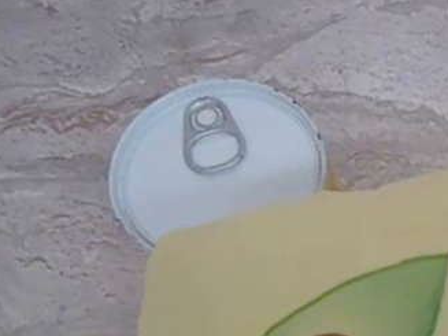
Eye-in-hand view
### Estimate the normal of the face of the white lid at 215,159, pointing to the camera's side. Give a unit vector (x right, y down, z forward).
x=-0.32, y=-0.57, z=-0.76

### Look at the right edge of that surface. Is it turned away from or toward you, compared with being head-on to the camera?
Toward.

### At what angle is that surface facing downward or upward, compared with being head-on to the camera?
37 degrees up.

